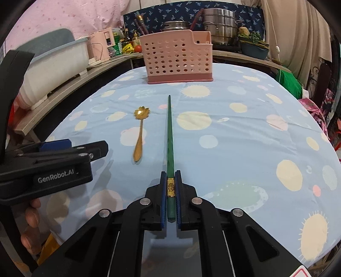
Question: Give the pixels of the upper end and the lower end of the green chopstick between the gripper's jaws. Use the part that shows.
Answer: (168, 95) and (171, 222)

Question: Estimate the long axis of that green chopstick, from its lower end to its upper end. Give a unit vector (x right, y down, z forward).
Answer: [-0.02, -0.59, 0.80]

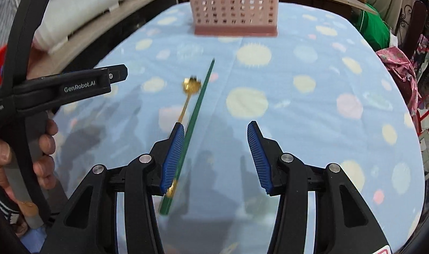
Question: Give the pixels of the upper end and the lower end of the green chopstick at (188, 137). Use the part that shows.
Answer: (213, 58) and (165, 215)

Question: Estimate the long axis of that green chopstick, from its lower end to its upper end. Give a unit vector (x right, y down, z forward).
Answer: [0.18, -0.84, 0.52]

